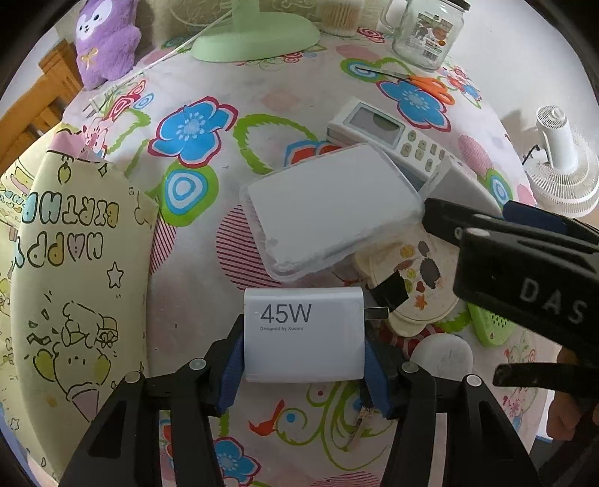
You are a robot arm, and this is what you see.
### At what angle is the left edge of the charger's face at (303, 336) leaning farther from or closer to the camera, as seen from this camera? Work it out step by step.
Normal (right, down, forward): x=0.00, y=-0.32, z=-0.95
Result: 1 degree closer.

